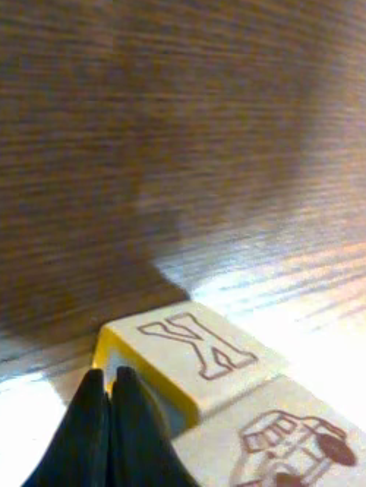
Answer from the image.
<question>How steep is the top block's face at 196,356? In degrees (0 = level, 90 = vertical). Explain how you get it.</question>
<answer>Normal (right, down, forward): x=0.26, y=-0.88, z=-0.41
Up: x=0.70, y=0.39, z=-0.60
Result: 86 degrees</answer>
